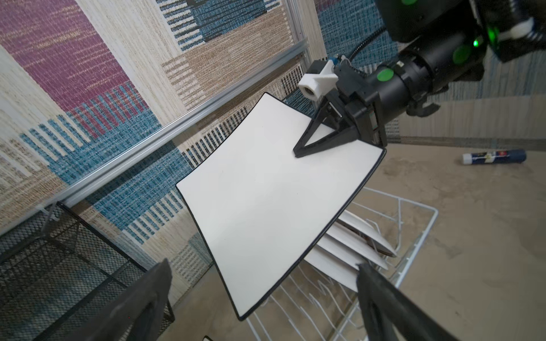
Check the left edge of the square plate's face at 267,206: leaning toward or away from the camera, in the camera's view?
Away

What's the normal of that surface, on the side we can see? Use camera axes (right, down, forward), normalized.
[-0.38, -0.49, -0.79]

